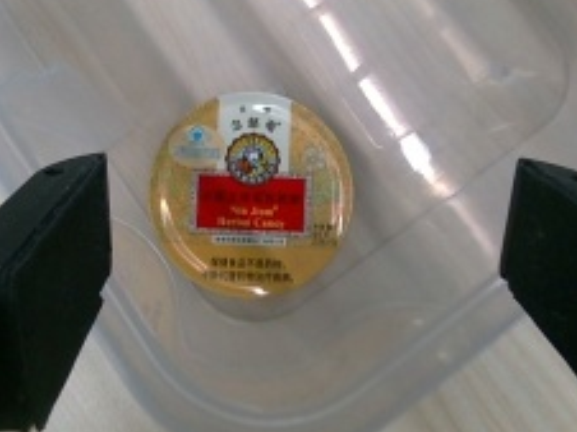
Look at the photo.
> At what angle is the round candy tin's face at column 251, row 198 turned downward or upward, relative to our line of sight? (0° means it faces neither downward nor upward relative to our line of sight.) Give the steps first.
Normal (right, down, forward): (0.10, 0.04, -0.99)
Result: Down by 1 degree
